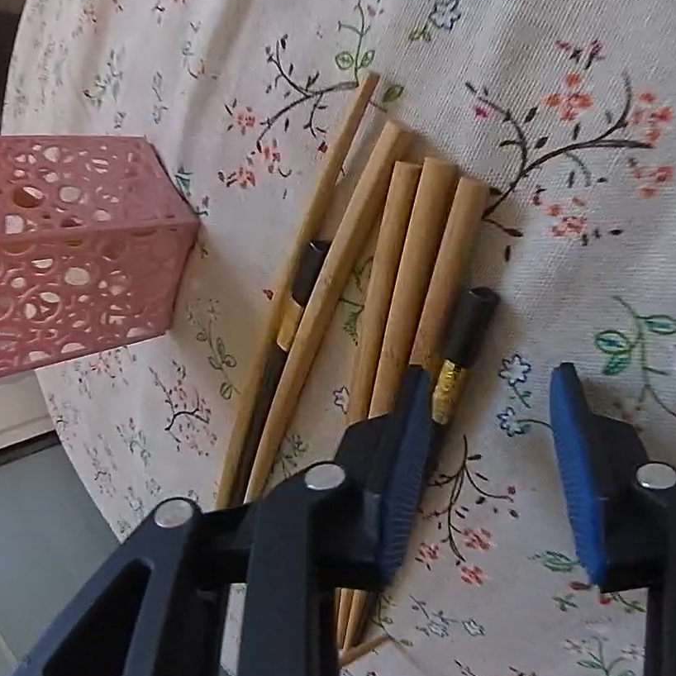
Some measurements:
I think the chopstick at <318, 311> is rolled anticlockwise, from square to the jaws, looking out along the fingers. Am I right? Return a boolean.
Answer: False
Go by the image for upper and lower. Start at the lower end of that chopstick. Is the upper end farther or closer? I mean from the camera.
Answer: Closer.
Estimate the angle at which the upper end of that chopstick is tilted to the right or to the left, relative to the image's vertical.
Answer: 22° to the right.
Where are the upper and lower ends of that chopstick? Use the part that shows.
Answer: <401, 126> and <251, 501>
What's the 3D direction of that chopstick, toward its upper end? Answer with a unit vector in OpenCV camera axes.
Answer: (0.34, -0.76, -0.56)
